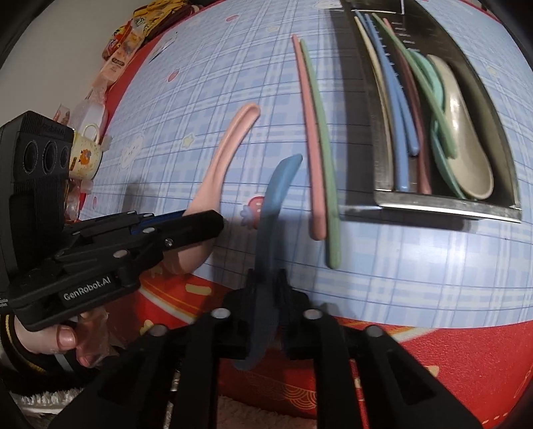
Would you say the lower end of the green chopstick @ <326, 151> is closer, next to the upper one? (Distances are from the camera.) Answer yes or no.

yes

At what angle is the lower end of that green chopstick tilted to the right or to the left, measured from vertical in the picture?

right by 8°

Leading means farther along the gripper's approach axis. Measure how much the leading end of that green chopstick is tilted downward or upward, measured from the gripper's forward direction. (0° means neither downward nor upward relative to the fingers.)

up by 66°

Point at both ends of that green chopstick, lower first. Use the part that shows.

<335, 268> and <301, 39>

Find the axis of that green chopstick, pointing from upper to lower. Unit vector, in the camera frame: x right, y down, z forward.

[0.01, 0.98, -0.20]

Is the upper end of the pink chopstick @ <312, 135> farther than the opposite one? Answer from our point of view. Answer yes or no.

yes

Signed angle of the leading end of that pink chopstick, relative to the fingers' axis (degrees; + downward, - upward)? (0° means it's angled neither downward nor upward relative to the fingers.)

-66

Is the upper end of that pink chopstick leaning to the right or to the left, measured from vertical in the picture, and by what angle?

left by 7°

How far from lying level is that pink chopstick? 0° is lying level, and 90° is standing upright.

0°

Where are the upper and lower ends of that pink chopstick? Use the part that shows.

<294, 34> and <320, 240>

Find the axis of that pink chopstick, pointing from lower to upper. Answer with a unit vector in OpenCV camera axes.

[0.00, -0.98, 0.19]

